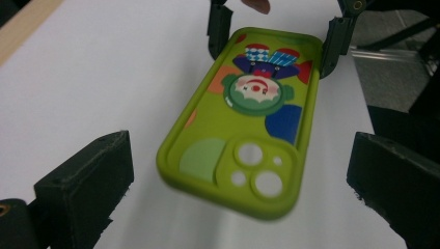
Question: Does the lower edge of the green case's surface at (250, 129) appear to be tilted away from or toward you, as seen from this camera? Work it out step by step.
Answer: Normal (right, down, forward): (-0.06, -0.61, -0.79)
Result: Toward me

